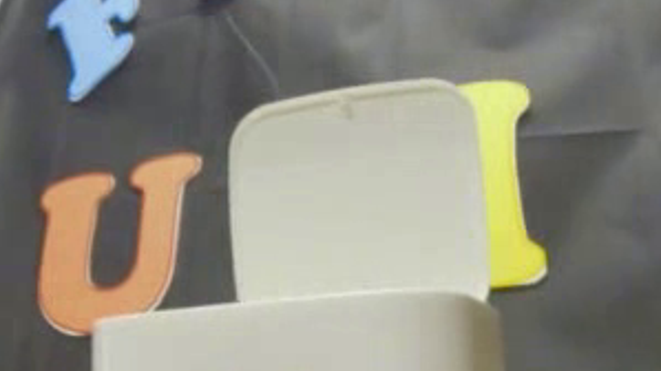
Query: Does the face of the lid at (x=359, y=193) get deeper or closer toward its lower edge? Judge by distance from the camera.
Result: Closer
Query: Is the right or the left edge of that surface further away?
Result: Left
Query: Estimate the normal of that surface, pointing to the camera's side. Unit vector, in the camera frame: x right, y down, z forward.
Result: (-0.33, -0.23, -0.92)
